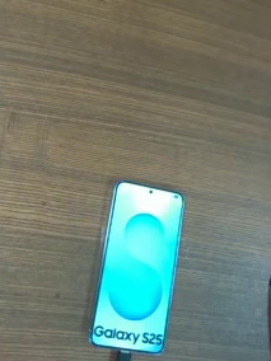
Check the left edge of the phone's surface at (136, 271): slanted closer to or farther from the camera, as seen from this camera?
closer to the camera
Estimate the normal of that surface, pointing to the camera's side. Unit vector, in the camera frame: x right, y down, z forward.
x=0.31, y=-0.09, z=-0.95
